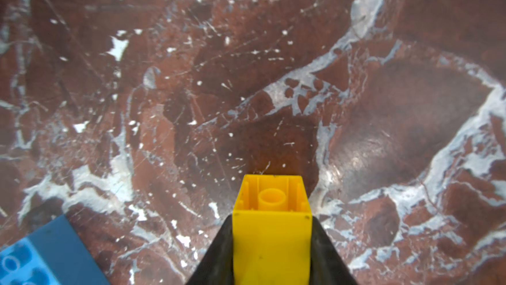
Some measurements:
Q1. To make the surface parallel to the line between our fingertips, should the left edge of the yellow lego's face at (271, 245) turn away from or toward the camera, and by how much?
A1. turn it toward the camera by 1°

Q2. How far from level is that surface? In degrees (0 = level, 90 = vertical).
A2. 7°

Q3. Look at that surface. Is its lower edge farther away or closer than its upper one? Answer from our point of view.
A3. farther away

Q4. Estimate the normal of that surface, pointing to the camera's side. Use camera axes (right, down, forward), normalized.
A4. (-0.08, 0.17, -0.98)

